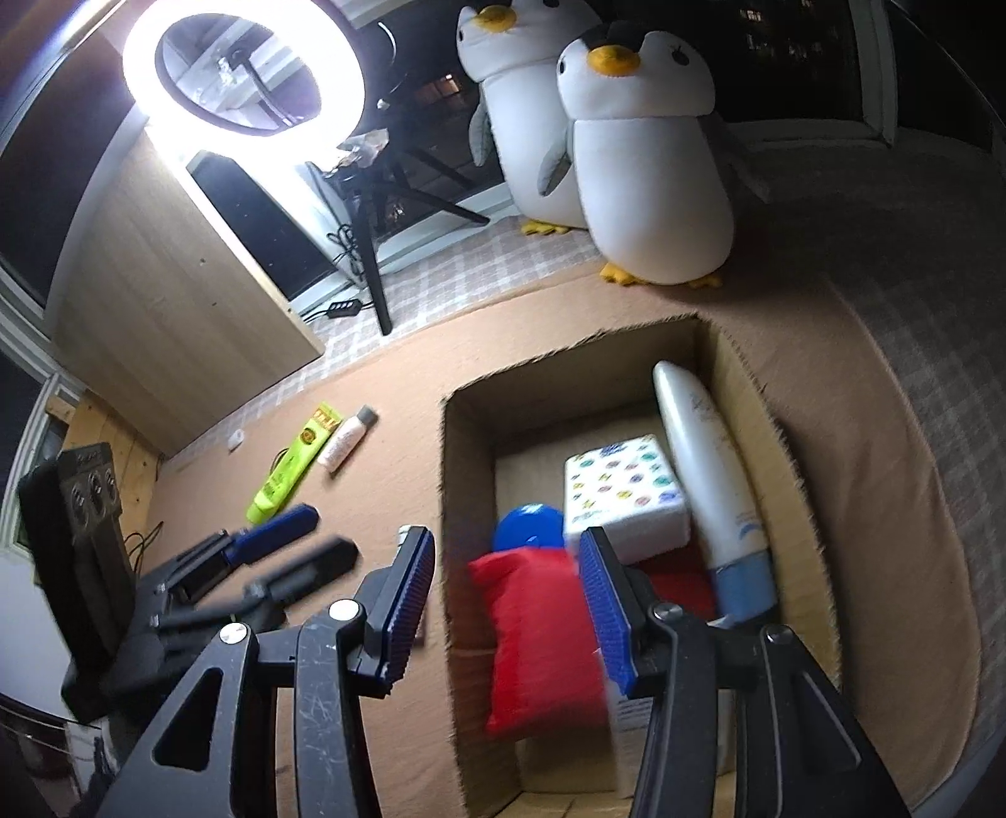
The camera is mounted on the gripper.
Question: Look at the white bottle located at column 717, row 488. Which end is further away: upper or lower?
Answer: the upper end

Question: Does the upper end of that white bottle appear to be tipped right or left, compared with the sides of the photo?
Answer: left

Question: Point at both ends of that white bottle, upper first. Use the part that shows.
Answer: column 663, row 360 and column 754, row 621

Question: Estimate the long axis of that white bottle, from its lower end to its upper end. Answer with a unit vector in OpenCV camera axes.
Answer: [-0.16, -0.83, 0.53]

